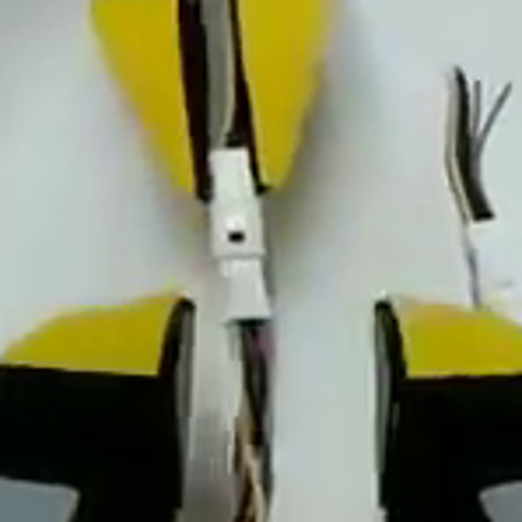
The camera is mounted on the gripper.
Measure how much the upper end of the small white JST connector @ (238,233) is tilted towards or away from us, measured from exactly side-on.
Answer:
Away by 7°
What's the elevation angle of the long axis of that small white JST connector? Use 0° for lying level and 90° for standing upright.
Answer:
33°
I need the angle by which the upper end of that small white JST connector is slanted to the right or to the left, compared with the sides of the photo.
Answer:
Left by 7°
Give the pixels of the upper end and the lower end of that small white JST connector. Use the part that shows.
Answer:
(228,147) and (249,319)
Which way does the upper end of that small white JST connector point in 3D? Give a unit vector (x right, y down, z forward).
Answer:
x=-0.12, y=-0.99, z=0.08
